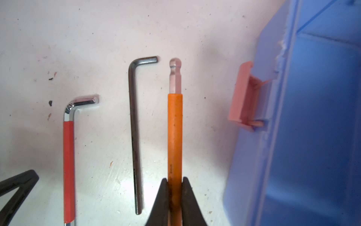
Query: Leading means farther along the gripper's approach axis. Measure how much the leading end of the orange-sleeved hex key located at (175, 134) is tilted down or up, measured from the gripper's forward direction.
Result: up by 59 degrees
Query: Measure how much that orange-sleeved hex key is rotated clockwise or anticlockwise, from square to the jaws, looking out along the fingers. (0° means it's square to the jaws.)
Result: 0 degrees
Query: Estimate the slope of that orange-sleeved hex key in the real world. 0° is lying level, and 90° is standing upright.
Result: 3 degrees
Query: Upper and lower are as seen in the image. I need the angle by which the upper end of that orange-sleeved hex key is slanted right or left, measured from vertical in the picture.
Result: 0 degrees
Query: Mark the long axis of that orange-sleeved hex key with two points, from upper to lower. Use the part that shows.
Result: (174, 58) and (174, 225)
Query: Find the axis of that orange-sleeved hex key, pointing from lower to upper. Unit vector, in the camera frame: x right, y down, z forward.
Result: x=0.00, y=-1.00, z=0.08
